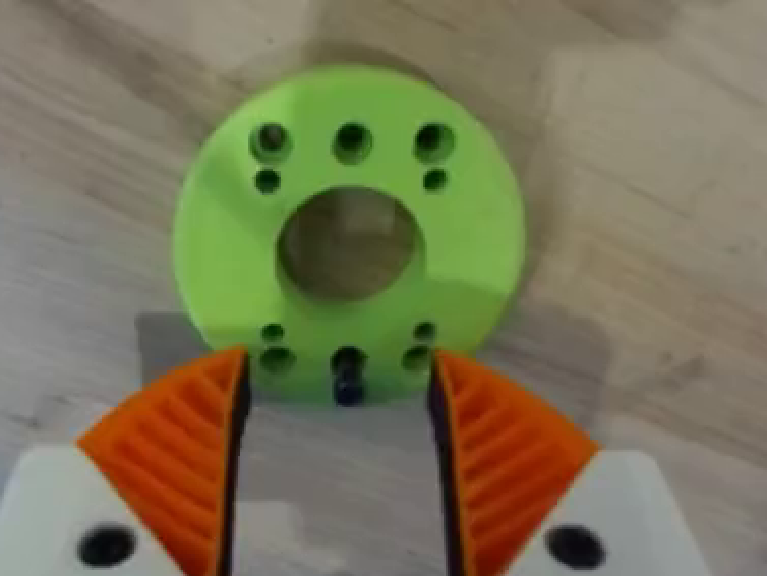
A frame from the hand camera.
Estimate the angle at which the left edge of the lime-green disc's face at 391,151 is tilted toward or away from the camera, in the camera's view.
toward the camera by 8°
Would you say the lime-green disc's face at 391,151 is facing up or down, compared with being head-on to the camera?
down
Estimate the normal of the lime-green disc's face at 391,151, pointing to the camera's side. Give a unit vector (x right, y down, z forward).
(0.13, 0.34, -0.93)
